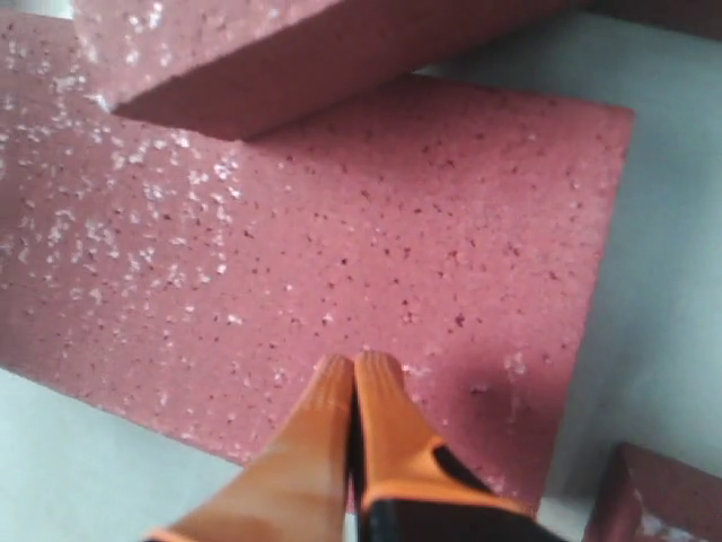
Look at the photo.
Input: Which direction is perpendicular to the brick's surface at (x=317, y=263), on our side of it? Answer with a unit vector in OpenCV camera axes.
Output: x=-0.30, y=0.09, z=-0.95
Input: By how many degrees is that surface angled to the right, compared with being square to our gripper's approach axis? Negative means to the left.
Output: -19
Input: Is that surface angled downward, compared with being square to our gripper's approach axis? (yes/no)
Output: no
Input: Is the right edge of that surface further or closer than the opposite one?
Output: closer
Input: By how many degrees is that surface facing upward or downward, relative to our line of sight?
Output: down by 5°
